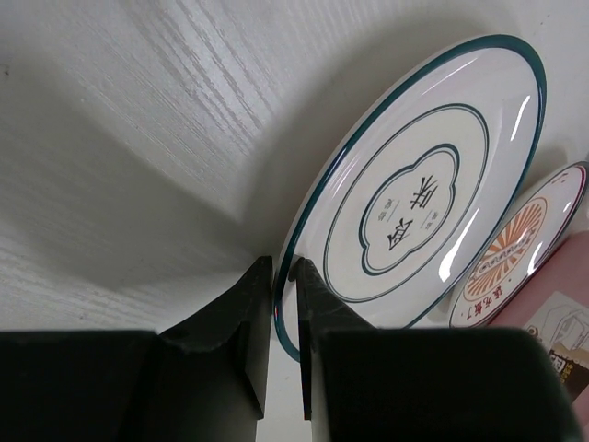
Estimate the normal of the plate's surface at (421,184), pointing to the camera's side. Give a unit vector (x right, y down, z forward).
[0.53, 0.54, -0.65]
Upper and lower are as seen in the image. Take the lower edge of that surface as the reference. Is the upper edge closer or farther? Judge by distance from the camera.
closer
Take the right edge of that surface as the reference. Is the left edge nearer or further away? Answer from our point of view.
nearer
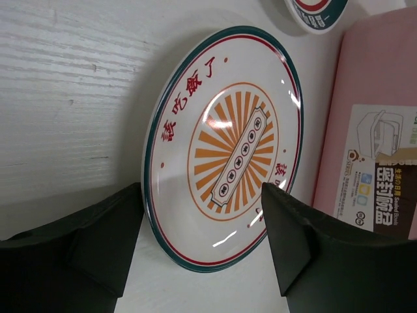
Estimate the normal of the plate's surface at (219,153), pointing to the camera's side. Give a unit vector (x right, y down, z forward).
[0.70, 0.20, -0.68]
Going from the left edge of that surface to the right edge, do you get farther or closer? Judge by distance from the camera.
farther
